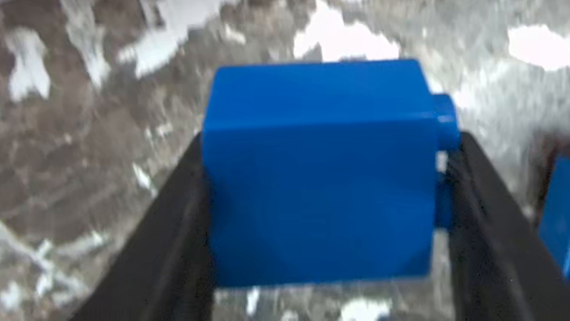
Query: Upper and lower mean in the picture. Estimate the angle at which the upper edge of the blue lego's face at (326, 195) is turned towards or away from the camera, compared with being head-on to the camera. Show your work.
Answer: Normal (right, down, forward): x=-0.03, y=0.68, z=-0.74
Result: 45° towards
